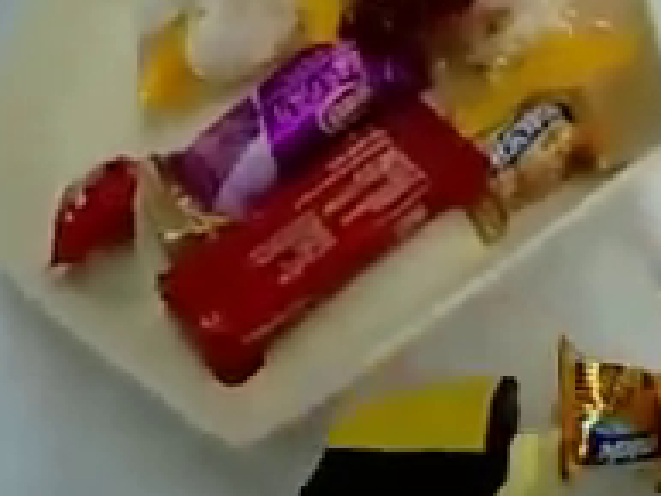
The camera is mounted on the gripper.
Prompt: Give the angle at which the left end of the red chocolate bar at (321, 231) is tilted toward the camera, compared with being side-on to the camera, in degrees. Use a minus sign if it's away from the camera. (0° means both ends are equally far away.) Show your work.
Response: Ends: left (182, 334); right (462, 128)
Axis, right to left (right, down, forward): x=-0.80, y=0.59, z=-0.02
Result: 2

